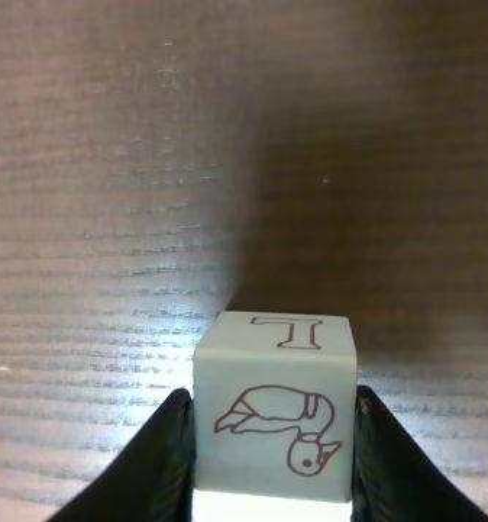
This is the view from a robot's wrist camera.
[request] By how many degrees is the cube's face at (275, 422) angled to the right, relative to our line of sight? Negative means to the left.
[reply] -5
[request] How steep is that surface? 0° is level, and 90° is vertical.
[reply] 2°
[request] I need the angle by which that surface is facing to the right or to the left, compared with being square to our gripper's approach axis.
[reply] 6° to the left
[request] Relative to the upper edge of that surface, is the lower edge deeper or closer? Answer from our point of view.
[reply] deeper
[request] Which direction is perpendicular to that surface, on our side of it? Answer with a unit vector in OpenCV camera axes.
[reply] [-0.15, 0.12, -0.98]
